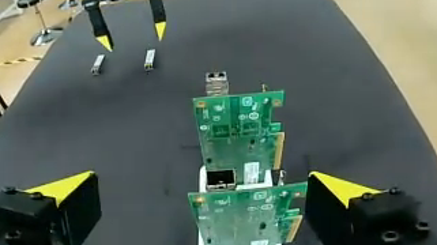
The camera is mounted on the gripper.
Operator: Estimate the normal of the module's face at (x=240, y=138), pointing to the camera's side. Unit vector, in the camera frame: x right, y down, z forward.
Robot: x=0.06, y=0.74, z=-0.67
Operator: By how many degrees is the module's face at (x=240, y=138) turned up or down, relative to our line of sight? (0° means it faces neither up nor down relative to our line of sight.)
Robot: down by 51°
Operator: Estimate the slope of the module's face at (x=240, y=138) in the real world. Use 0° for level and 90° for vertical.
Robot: 89°
